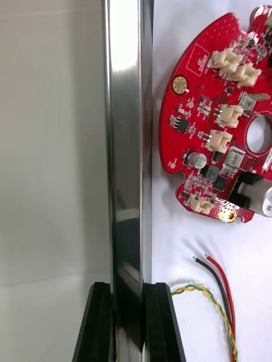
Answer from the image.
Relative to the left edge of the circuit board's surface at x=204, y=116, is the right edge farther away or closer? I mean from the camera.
farther away
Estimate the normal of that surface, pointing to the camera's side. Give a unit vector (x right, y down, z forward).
x=0.24, y=0.24, z=-0.94
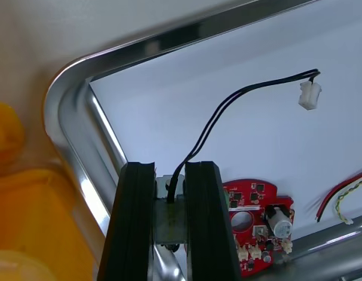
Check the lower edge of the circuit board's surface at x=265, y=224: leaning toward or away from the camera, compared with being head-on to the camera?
away
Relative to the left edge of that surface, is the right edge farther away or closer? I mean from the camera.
farther away
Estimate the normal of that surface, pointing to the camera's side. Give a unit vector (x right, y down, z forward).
x=0.15, y=0.47, z=-0.87
